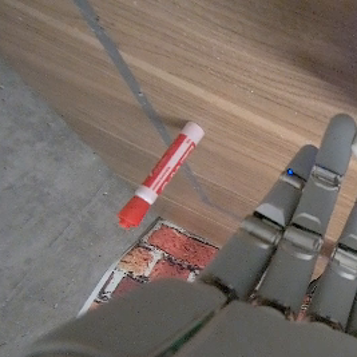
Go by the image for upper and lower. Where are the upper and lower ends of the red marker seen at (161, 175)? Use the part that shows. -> (197, 126) and (122, 227)
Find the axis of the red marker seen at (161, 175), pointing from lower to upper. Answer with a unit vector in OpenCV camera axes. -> [0.54, -0.78, 0.32]
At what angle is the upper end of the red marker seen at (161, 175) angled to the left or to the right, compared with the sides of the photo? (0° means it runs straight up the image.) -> right by 37°
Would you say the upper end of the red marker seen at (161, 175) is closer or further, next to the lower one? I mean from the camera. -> further
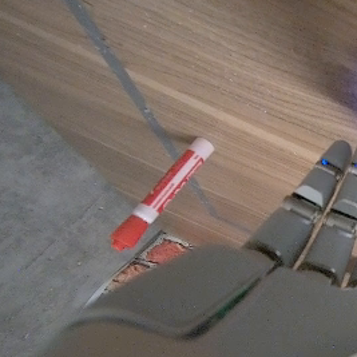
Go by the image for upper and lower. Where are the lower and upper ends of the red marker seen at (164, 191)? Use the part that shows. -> (114, 249) and (208, 141)
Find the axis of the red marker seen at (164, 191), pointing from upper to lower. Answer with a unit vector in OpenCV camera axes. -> [-0.57, 0.76, -0.31]
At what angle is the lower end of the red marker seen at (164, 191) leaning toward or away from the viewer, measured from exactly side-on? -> toward by 16°
